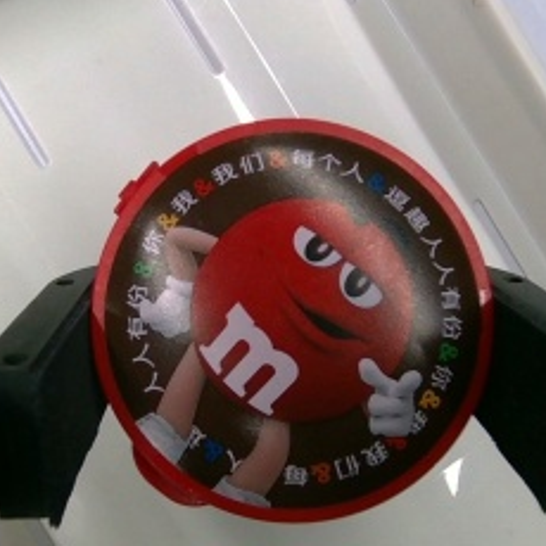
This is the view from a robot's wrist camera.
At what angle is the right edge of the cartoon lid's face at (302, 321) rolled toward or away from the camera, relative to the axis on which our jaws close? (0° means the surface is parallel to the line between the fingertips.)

1° toward

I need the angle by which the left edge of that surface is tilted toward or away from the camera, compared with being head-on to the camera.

7° toward

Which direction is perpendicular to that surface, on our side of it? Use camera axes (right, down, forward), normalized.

x=0.06, y=0.00, z=-1.00

